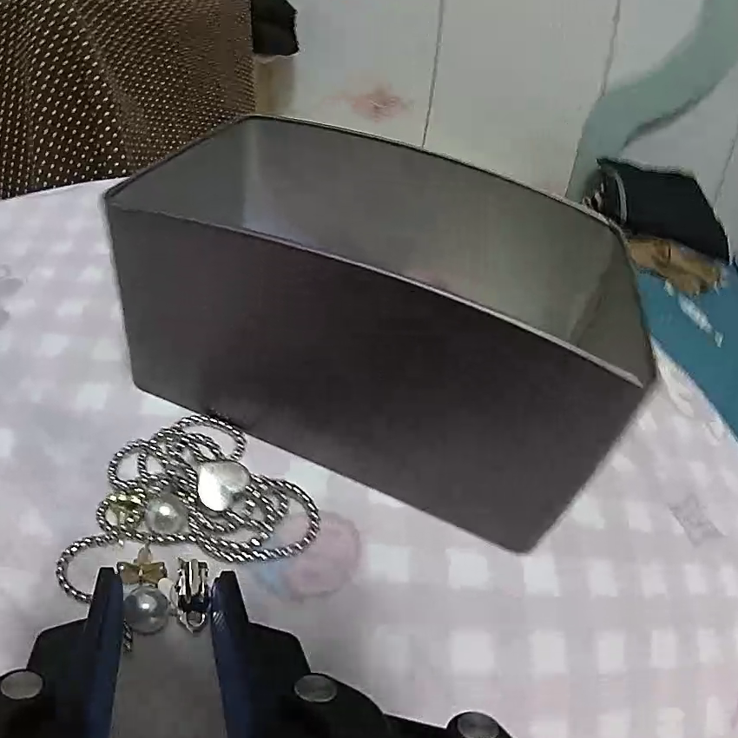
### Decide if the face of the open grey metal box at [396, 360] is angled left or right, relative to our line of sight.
Left

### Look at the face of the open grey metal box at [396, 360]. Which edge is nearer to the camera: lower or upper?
The upper edge

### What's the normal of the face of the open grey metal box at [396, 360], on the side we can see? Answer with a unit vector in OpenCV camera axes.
[-0.31, 0.59, -0.75]

